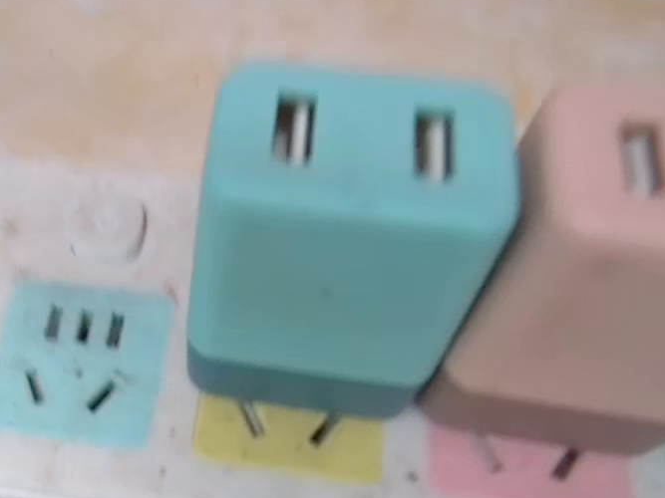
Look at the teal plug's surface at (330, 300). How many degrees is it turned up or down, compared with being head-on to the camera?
Down by 49 degrees
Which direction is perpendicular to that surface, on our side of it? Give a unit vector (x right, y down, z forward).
[-0.03, 0.71, -0.70]
